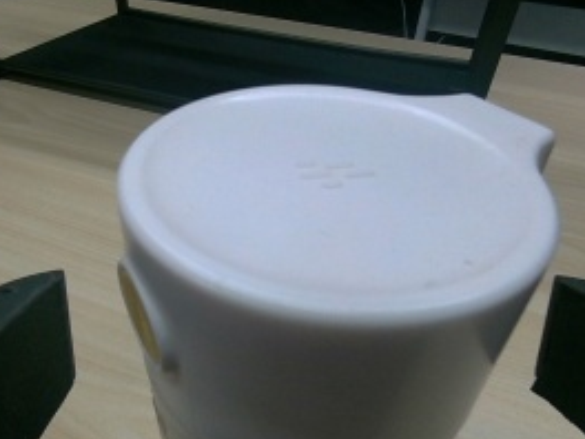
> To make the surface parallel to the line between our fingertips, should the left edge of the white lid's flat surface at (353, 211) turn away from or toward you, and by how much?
turn it away from me by 1°
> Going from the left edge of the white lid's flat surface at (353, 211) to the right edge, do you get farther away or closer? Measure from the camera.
farther away
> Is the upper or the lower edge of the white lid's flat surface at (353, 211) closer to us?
lower
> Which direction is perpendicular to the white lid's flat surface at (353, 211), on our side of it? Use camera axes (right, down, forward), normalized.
x=0.07, y=-0.80, z=-0.59
